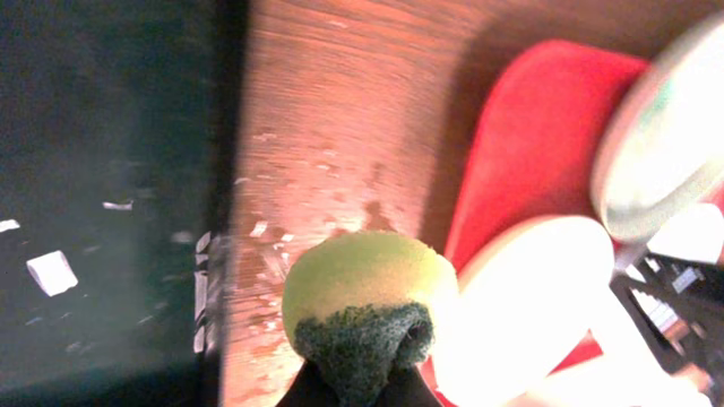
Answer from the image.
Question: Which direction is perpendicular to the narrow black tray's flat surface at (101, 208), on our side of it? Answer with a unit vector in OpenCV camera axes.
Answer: [0.41, 0.39, -0.82]

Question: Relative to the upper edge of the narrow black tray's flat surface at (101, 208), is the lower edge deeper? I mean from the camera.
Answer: Yes

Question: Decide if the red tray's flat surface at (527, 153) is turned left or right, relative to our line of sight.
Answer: Right

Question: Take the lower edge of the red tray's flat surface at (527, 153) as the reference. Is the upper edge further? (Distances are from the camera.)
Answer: No

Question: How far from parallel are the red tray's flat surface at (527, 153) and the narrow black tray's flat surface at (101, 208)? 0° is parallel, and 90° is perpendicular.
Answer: 0 degrees

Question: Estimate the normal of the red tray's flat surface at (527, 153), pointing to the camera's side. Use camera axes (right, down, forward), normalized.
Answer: [0.41, 0.40, -0.82]

